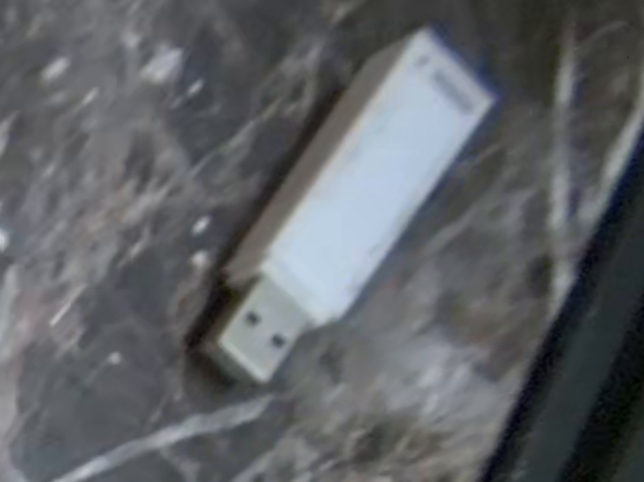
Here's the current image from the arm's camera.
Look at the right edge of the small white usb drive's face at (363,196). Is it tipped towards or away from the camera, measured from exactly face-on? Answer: away
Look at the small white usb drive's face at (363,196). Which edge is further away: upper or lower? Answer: upper
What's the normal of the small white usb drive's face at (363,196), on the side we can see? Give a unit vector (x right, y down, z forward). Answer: x=0.72, y=-0.23, z=-0.66
